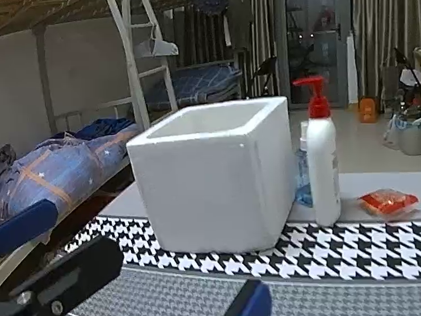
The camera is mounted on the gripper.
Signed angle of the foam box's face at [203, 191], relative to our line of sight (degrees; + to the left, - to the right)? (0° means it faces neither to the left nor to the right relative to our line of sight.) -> 27
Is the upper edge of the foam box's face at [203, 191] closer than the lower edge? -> Yep
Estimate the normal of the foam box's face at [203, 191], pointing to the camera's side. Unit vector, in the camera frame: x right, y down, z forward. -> x=-0.39, y=0.41, z=-0.82
